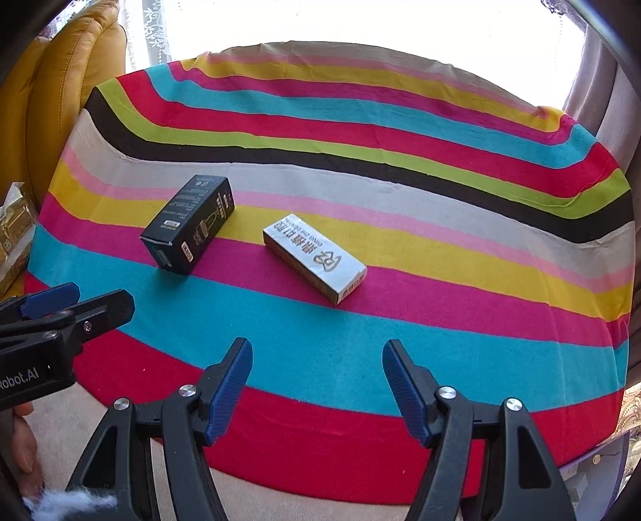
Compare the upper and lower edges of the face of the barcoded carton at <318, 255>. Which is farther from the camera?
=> upper
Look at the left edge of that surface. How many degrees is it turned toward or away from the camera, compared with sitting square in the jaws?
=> away by 1 deg
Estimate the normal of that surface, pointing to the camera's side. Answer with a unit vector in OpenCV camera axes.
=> (0.01, -0.59, -0.80)
